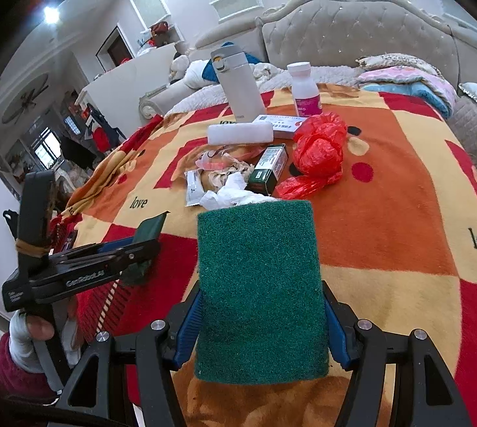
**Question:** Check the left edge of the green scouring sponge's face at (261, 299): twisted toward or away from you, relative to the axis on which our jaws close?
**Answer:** Away from me

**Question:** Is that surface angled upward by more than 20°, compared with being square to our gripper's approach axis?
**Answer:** Yep

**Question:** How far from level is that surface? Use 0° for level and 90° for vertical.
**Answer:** 21°

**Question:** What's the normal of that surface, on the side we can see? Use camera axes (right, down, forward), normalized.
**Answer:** (-0.22, -0.38, -0.90)

